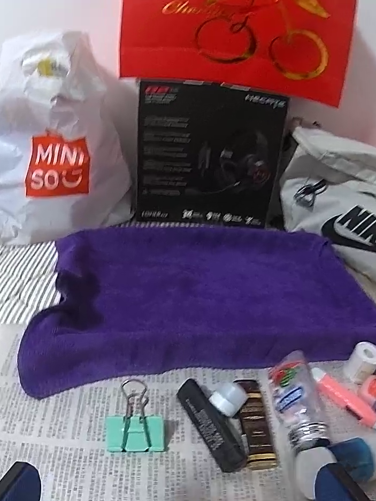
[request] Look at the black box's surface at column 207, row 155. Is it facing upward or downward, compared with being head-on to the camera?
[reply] down
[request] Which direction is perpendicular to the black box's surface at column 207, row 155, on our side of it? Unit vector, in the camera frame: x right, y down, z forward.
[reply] [0.02, 0.49, -0.87]
